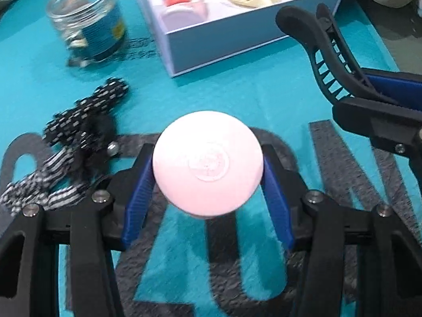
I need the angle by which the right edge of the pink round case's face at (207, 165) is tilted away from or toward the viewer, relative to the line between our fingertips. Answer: away by 2 degrees
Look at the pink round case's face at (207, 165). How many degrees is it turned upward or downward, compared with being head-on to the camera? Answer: up by 13 degrees
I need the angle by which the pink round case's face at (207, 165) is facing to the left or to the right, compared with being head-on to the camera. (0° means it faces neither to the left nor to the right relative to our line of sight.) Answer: right by 2 degrees
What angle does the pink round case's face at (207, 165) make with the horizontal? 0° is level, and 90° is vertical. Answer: 5 degrees
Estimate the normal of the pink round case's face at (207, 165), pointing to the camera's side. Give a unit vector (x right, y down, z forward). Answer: (0.05, -0.25, -0.97)
